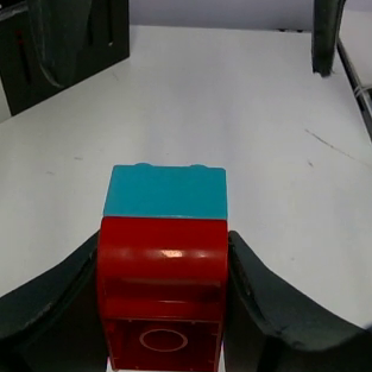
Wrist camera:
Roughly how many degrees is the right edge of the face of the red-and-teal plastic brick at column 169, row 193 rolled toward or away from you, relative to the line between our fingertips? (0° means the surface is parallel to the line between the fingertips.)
1 degree away.

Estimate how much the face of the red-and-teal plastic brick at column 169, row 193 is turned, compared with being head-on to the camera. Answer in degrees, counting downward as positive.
-39

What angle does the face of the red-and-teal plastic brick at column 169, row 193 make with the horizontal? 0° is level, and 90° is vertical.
5 degrees.

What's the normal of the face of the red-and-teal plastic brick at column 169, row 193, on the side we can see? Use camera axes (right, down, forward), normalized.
[0.01, -0.64, -0.77]

